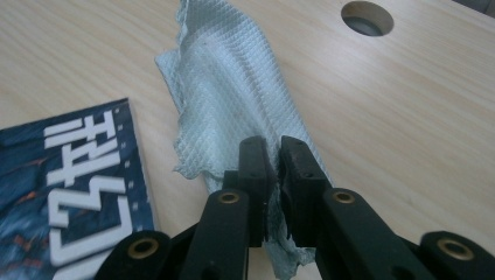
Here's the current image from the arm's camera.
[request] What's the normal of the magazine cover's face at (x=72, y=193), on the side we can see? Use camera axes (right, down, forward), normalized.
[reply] (0.05, -0.45, -0.89)
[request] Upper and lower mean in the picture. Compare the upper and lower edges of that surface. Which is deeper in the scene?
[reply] Upper
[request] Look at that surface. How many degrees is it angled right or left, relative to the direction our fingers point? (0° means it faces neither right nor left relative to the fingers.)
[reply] 4° right
